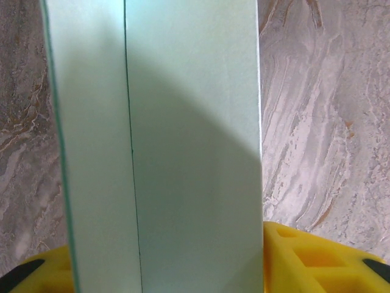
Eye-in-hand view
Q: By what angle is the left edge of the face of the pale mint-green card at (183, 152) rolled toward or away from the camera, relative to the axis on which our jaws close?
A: Away from the camera by 1°.
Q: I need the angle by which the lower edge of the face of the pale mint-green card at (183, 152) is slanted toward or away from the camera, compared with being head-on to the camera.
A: Away from the camera by 6°.
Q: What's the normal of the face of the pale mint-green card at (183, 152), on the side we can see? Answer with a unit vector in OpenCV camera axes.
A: x=-0.05, y=0.08, z=-1.00
